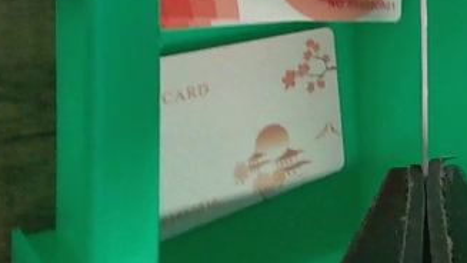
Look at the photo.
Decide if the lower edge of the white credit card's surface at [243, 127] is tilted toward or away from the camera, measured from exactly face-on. away from the camera
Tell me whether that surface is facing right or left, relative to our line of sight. right
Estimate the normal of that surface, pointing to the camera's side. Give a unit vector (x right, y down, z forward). x=0.44, y=0.19, z=-0.88
